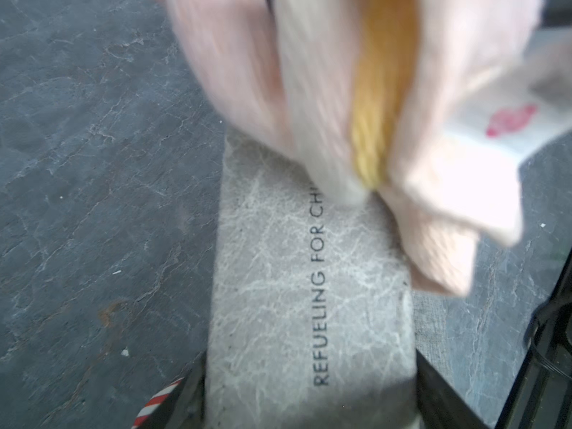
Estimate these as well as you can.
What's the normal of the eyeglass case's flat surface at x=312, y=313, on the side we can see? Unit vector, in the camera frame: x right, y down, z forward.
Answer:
[-0.08, -0.18, -0.98]
